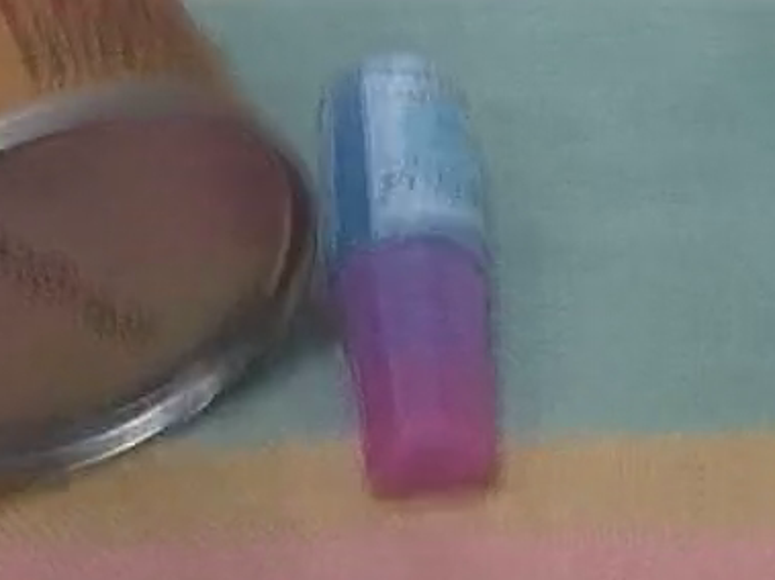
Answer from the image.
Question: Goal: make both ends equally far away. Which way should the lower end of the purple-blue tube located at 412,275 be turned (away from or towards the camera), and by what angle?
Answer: Turn it 22 deg away from the camera

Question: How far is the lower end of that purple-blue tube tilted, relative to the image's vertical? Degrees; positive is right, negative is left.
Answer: 7

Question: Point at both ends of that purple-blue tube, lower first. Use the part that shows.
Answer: 440,494 and 383,56

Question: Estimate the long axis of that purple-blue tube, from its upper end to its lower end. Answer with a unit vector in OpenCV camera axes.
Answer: x=0.12, y=0.93, z=-0.36

